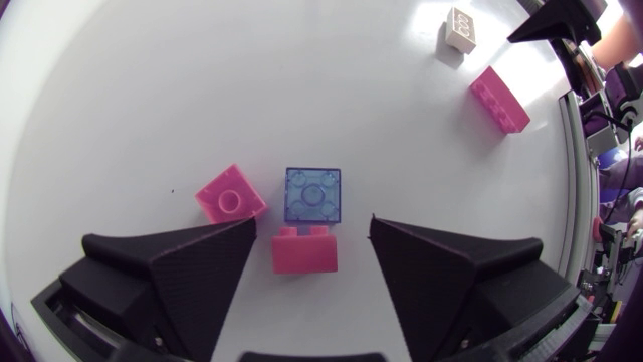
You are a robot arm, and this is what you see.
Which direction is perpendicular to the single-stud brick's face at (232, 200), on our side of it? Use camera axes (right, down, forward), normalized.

(-0.08, -0.15, -0.98)

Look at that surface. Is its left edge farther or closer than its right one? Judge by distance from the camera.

Farther.

